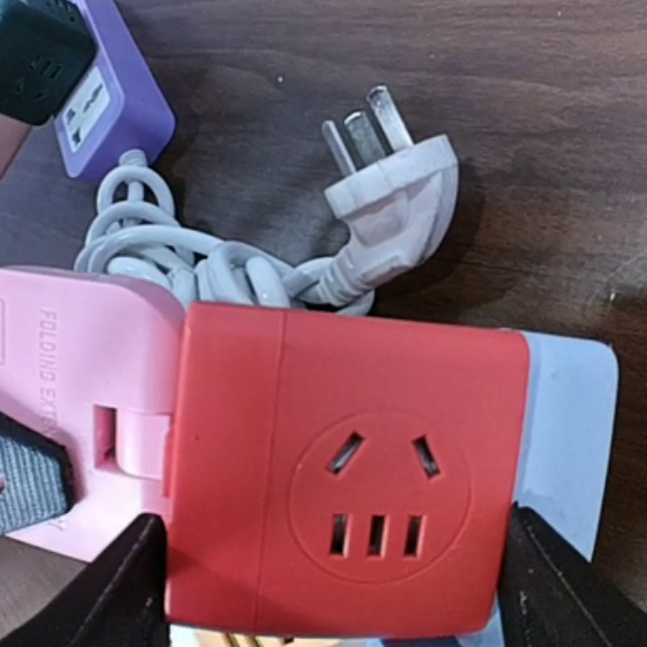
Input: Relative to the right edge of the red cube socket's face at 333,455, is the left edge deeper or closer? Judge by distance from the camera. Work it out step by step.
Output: Normal (right, down, forward): [0.12, -0.02, -0.99]
Result: closer
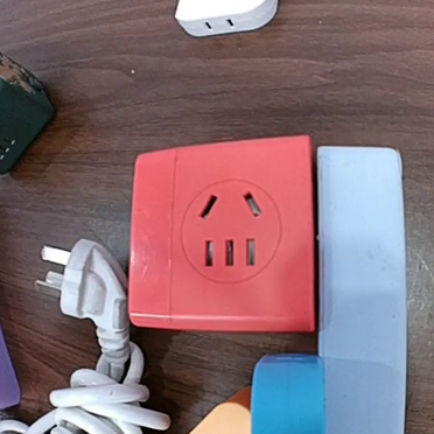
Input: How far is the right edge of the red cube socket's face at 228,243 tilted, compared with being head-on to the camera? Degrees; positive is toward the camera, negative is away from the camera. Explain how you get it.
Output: Normal (right, down, forward): [-0.33, -0.21, -0.92]
Result: 18
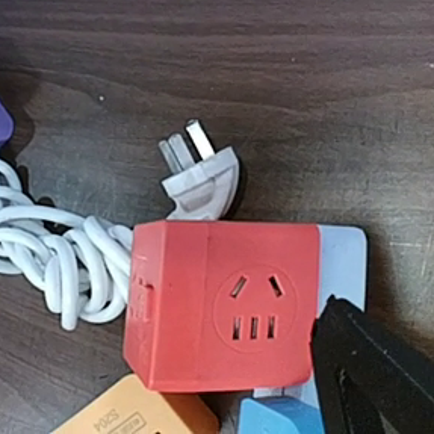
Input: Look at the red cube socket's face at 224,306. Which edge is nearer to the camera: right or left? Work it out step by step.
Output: Normal (right, down, forward): [0.31, -0.06, -0.95]
Result: the left edge
